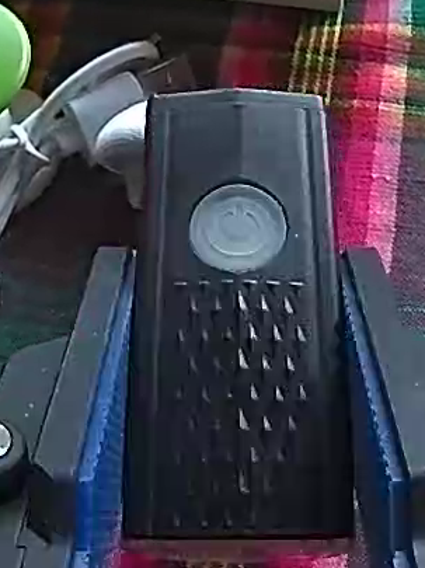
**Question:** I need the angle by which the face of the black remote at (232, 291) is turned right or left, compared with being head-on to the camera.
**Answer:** left by 1 degree

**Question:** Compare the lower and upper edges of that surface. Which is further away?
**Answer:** upper

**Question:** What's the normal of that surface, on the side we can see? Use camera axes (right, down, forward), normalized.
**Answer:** x=-0.03, y=-0.41, z=-0.91

